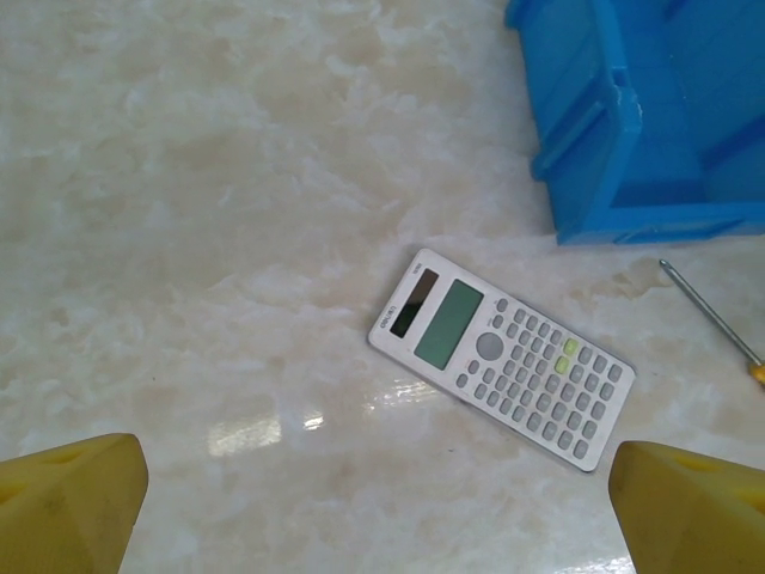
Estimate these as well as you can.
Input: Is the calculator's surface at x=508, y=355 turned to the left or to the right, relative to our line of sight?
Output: right
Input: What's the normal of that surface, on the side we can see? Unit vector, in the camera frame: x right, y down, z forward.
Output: (0.08, -0.24, -0.97)
